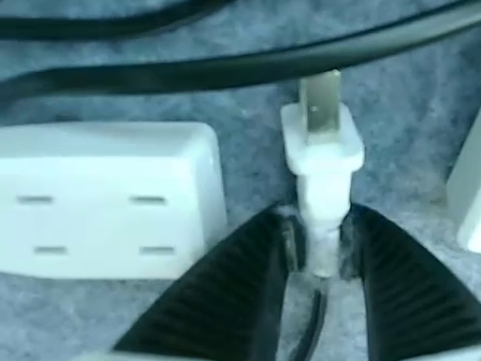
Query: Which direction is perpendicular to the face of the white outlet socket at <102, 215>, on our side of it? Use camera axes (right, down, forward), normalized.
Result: (-0.17, 0.53, -0.83)
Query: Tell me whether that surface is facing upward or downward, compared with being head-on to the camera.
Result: down
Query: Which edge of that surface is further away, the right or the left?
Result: left
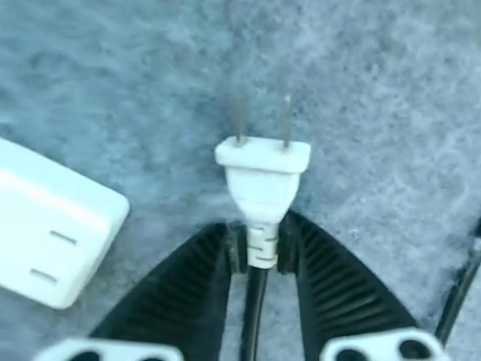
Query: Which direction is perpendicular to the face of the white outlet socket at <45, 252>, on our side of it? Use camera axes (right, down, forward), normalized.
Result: (0.01, 0.28, -0.96)
